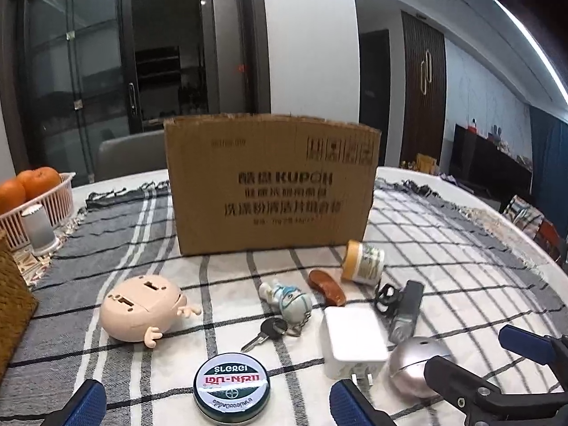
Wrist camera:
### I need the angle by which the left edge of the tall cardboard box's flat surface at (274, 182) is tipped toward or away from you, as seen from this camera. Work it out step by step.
Normal (right, down, forward): (0.27, 0.41, -0.87)
Result: 15° toward me

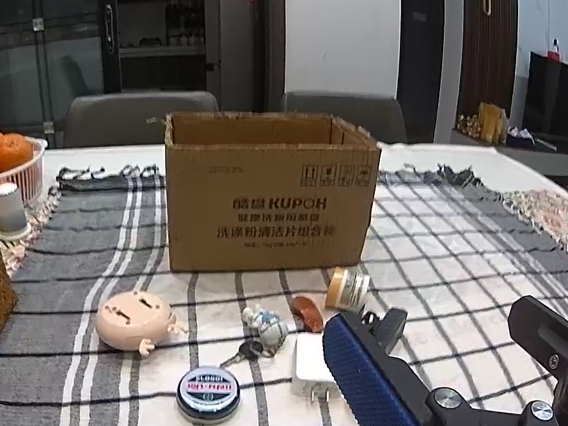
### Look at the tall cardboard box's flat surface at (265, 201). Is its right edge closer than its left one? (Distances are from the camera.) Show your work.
Normal (right, down, forward): (0.21, 0.48, -0.85)
Result: no

